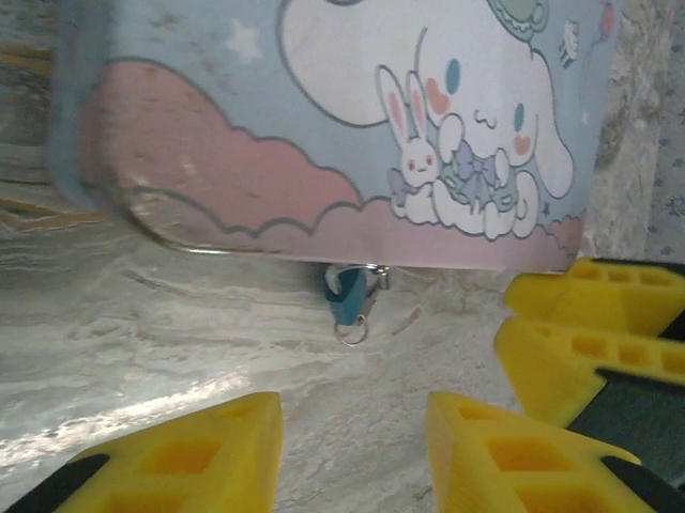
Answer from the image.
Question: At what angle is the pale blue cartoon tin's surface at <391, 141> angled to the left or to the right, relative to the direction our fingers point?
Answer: 40 deg right

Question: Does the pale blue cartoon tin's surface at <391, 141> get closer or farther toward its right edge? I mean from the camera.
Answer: farther

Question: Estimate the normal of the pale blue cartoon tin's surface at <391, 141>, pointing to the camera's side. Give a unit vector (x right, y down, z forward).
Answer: [0.62, 0.16, -0.77]

